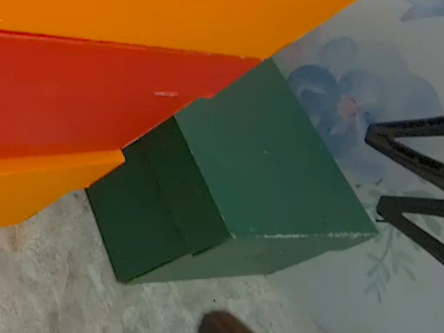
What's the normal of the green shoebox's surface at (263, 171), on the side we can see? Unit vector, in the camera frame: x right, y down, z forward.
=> [0.76, -0.46, -0.45]
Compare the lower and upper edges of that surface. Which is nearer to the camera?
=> the lower edge
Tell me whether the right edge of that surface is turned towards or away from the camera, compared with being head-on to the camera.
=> away from the camera
